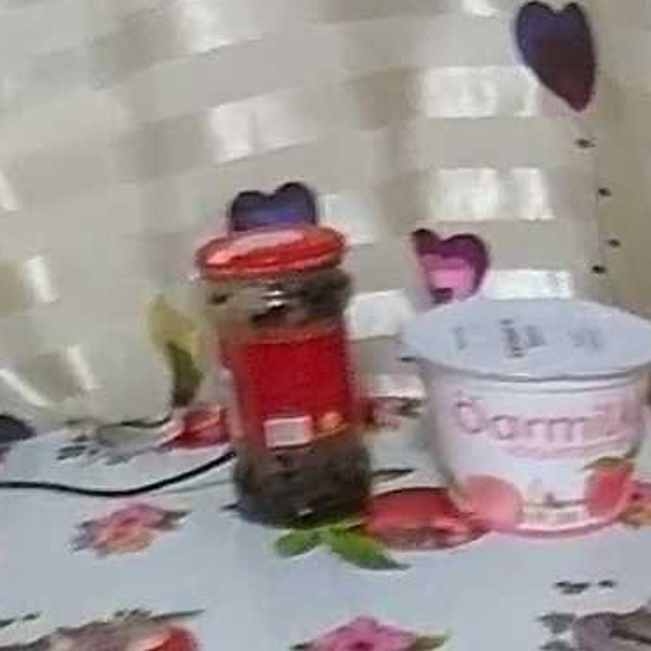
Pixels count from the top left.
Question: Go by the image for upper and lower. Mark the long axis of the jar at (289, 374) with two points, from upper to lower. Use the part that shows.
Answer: (271, 226) and (305, 523)

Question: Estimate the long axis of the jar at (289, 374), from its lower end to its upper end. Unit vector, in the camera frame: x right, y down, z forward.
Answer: [-0.08, -0.96, -0.28]

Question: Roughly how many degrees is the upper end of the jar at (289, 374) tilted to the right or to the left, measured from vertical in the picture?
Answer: 6° to the left

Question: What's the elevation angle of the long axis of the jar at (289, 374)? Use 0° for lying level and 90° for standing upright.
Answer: 88°

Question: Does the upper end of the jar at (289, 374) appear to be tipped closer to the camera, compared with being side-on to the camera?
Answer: Yes

